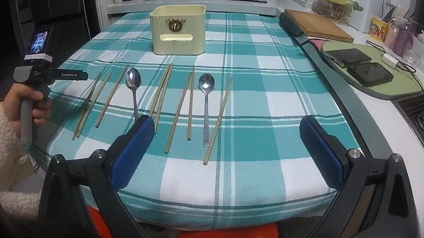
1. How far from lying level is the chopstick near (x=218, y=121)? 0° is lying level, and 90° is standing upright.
0°
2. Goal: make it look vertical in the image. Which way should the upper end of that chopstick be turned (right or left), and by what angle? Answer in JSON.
{"turn": "left", "degrees": 17}
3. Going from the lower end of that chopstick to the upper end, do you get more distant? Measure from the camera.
yes
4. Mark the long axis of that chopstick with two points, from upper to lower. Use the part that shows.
(x=232, y=77) and (x=204, y=165)
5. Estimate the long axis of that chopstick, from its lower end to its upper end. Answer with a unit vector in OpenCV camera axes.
x=0.25, y=-0.73, z=0.63
